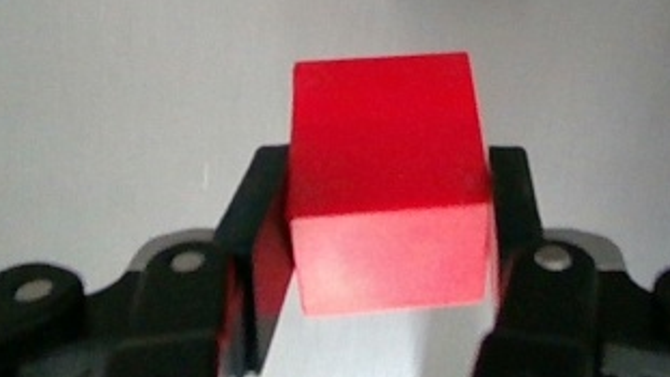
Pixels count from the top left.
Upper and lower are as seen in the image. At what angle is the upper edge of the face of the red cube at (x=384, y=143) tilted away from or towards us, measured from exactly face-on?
34° away from us.
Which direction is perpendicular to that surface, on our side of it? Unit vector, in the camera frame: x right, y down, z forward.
[-0.07, -0.52, -0.85]
